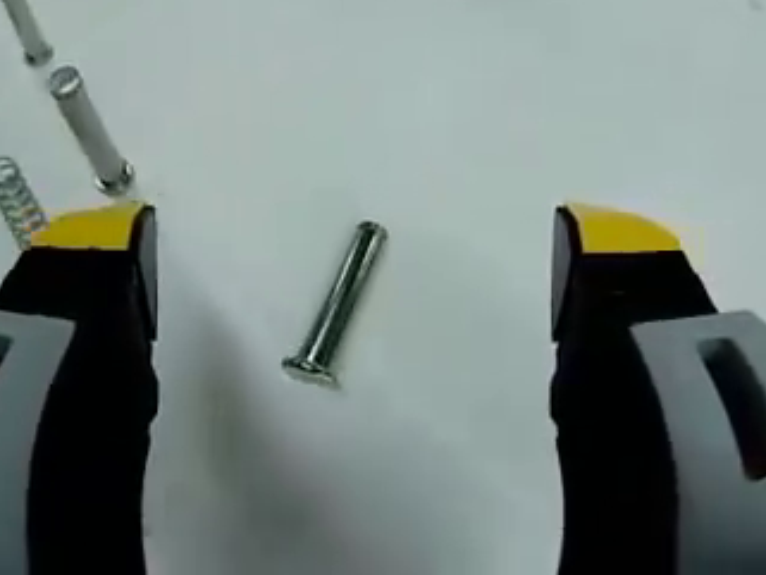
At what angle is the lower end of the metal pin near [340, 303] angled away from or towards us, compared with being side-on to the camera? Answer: 18 degrees towards
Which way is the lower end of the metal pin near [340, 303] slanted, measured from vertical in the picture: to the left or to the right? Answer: left
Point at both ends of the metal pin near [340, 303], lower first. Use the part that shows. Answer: [303, 381] and [375, 223]
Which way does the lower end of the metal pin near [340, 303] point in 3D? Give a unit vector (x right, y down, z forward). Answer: (-0.32, 0.88, -0.35)
